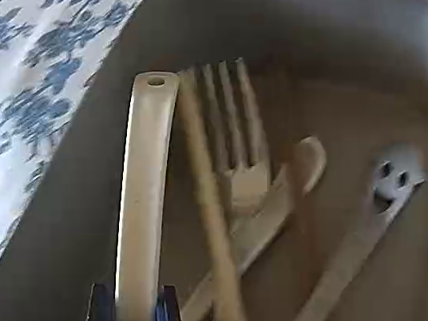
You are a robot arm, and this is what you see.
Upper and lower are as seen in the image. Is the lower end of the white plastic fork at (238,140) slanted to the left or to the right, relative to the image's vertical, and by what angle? 13° right
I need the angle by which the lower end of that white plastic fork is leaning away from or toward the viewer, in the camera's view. 15° toward
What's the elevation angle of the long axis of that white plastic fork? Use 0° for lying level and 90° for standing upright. 21°
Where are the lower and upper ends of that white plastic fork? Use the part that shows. (255,218) and (219,62)
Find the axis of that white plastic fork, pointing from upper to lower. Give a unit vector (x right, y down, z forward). (0.20, 0.95, -0.22)
